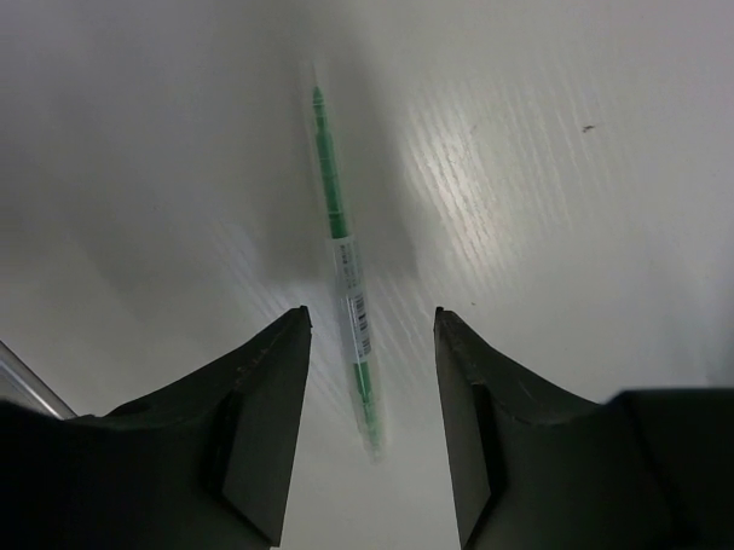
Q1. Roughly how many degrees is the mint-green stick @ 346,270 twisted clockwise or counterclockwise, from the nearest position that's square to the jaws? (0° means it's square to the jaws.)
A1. CCW by 7°

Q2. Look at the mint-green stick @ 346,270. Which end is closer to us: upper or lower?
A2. upper

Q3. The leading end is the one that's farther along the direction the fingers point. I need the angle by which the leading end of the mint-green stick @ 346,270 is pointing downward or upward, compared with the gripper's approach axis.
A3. up by 64°

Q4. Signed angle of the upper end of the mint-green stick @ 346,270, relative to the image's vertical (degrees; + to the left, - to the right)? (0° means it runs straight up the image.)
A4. 10

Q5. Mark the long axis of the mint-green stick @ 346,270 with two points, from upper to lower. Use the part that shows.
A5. 315,86 and 378,454

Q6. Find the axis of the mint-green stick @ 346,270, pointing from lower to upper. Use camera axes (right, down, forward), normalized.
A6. (-0.14, -0.89, -0.43)

